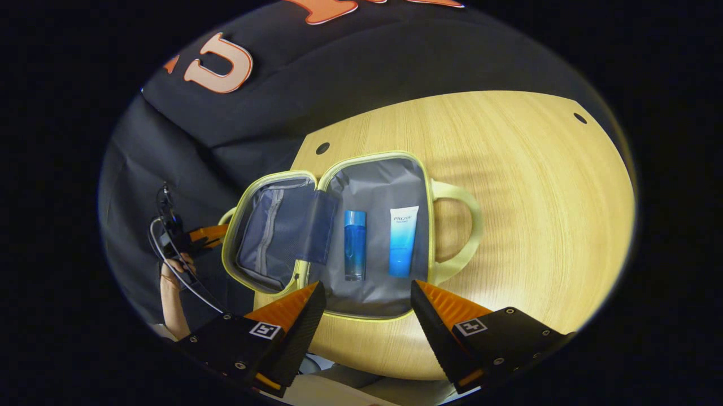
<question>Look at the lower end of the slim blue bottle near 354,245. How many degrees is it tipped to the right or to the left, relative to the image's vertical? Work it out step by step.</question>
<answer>Ends: lower 355,281; upper 354,210
Result: to the right by 1°</answer>
